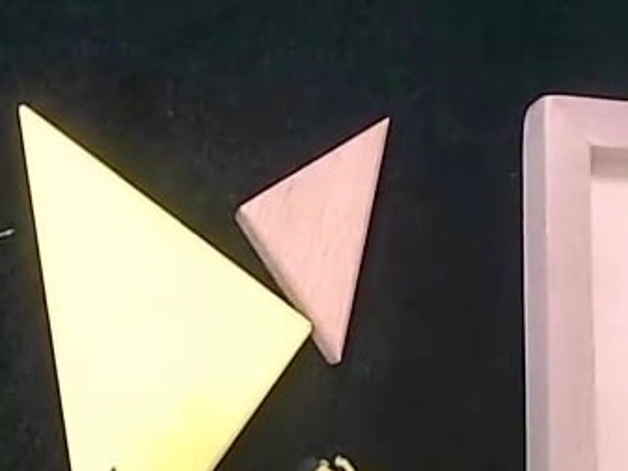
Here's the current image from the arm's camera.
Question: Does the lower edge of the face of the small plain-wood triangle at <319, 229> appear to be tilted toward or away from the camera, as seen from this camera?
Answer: Toward.

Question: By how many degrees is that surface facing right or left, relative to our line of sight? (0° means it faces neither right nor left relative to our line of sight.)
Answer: Right by 17°.

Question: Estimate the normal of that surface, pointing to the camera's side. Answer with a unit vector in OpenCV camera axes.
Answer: (0.27, -0.27, -0.93)

